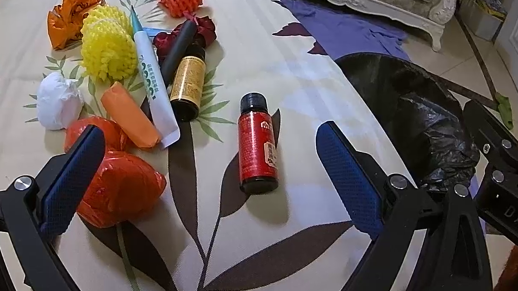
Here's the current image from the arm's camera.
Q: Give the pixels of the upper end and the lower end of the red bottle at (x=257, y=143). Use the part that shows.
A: (x=253, y=92) and (x=260, y=193)
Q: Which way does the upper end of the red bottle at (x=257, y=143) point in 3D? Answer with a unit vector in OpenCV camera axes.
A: x=-0.07, y=-0.86, z=0.51
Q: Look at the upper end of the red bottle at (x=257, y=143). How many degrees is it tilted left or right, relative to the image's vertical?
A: 4° left
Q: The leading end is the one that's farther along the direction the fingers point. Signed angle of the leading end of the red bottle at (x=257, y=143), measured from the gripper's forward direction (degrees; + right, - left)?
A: 4
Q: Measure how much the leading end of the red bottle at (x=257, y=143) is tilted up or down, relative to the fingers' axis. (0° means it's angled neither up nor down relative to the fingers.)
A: 24° up
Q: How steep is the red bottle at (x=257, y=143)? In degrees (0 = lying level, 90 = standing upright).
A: 0°
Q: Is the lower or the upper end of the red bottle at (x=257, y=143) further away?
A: the upper end
